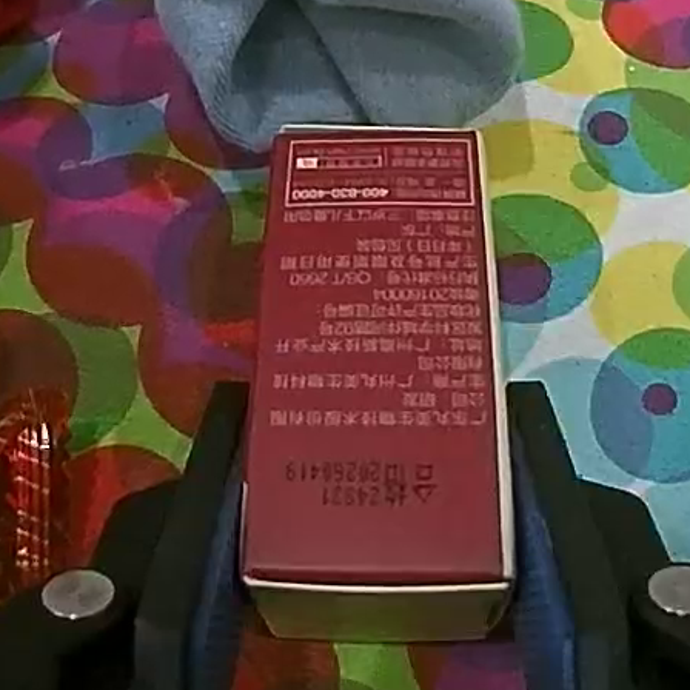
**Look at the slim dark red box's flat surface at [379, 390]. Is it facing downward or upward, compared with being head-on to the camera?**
upward

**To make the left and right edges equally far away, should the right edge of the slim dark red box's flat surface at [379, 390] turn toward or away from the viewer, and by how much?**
0°

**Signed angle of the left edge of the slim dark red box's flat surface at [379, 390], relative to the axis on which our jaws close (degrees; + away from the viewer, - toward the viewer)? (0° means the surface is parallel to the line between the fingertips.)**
1

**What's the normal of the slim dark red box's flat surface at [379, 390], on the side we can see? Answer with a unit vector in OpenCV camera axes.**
x=-0.03, y=-0.48, z=-0.88

